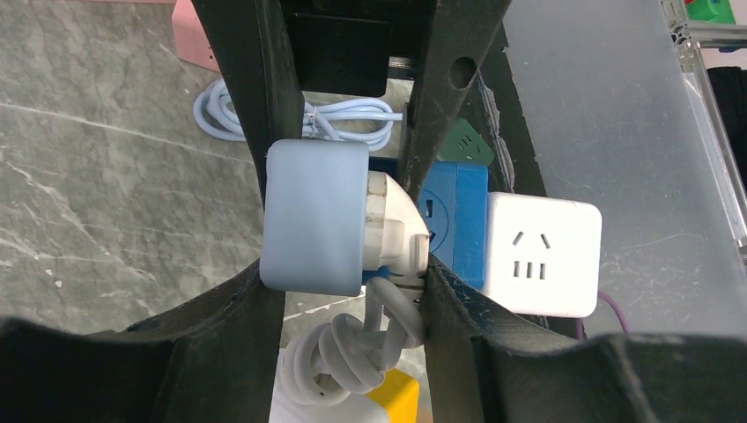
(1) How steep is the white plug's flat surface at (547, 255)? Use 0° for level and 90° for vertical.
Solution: 22°.
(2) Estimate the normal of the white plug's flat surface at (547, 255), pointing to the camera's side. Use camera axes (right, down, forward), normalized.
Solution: (0.03, -0.03, -1.00)
